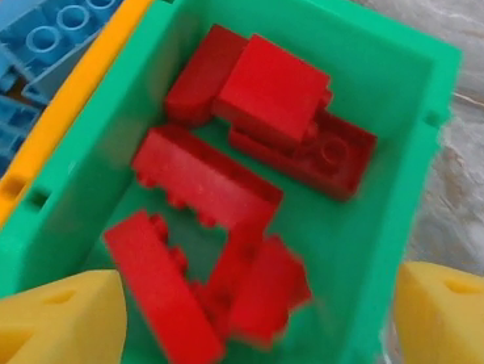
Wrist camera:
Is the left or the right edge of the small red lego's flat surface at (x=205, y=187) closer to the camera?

The right edge.

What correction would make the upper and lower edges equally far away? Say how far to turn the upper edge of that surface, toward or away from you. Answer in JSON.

{"turn": "away", "degrees": 2}

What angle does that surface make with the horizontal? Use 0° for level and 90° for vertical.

21°.

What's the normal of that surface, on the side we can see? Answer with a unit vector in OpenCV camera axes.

x=-0.14, y=0.02, z=-0.99

